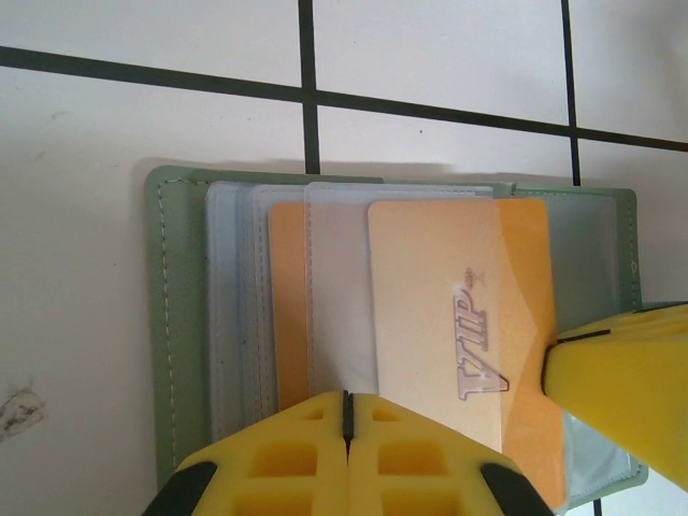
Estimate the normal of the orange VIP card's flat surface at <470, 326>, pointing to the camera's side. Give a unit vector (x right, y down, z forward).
x=0.37, y=-0.04, z=-0.93
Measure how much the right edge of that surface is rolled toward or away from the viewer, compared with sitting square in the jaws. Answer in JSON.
{"direction": "away", "degrees": 22}
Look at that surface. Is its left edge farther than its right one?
no
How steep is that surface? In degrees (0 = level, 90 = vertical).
3 degrees
